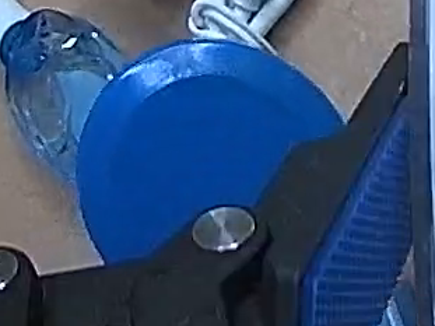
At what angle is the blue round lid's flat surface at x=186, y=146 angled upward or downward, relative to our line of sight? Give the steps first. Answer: Normal (right, down, forward): [0.04, 0.17, -0.98]
Result: 9° down
